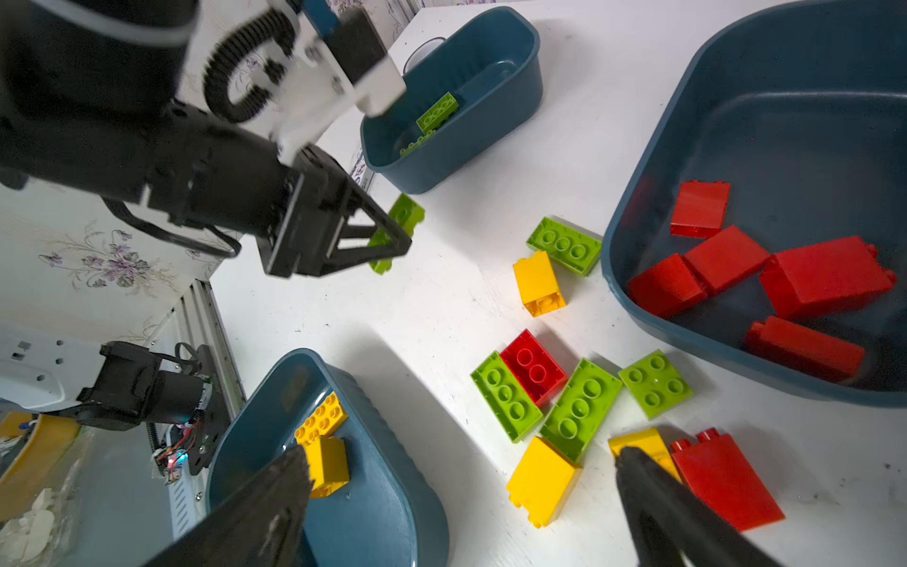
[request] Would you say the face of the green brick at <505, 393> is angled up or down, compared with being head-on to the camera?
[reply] up
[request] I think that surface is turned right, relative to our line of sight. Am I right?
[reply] no
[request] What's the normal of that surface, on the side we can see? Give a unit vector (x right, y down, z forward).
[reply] [-0.52, -0.39, -0.76]
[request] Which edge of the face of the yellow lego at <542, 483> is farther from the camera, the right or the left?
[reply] left
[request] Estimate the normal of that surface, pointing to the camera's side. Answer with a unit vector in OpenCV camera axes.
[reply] [-0.48, -0.42, -0.77]
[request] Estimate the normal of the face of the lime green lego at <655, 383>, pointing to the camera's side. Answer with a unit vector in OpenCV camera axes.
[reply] [-0.44, -0.40, -0.81]
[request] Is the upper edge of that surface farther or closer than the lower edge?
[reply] farther
